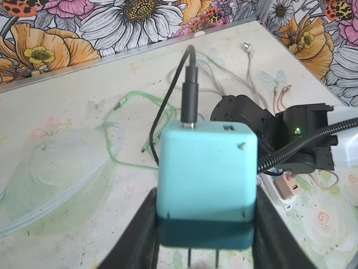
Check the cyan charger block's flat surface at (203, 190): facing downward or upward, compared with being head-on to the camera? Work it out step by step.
Normal (right, down, forward): x=-0.14, y=0.23, z=-0.96
Result: Downward
